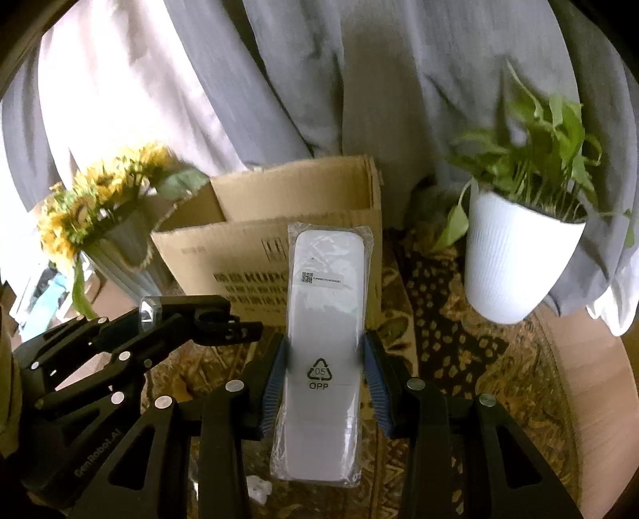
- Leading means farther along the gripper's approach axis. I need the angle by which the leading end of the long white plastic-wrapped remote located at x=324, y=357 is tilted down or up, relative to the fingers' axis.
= up by 54°
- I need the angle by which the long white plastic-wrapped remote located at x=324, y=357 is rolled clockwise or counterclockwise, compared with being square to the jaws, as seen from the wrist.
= clockwise by 3°
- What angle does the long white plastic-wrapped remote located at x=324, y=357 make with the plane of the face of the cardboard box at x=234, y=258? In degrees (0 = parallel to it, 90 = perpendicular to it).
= 66°
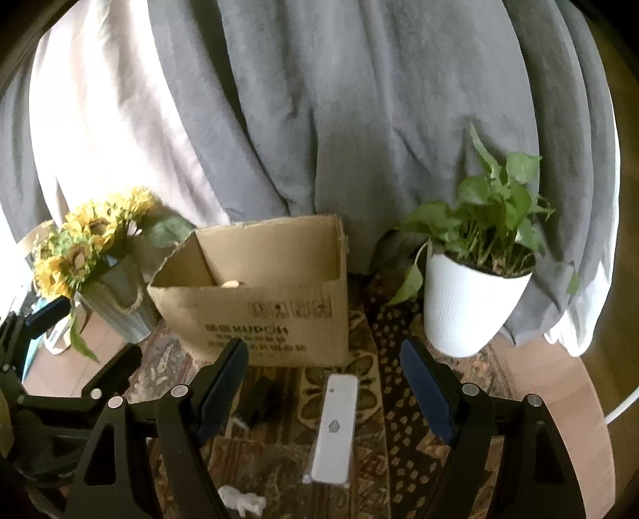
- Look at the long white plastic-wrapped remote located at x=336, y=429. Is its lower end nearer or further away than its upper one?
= nearer
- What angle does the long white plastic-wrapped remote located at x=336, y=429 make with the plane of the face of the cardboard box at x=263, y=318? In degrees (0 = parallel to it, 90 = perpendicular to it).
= 83°
